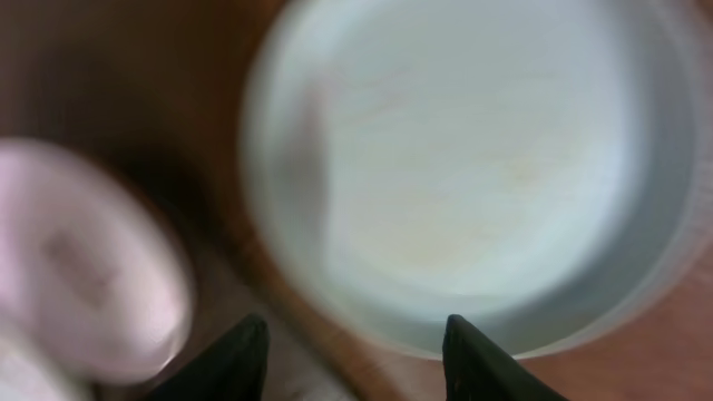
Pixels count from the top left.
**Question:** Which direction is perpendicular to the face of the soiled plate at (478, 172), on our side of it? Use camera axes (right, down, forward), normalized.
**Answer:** [-0.33, 0.28, -0.90]

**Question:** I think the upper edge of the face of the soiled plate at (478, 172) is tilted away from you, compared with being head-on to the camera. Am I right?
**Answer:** no

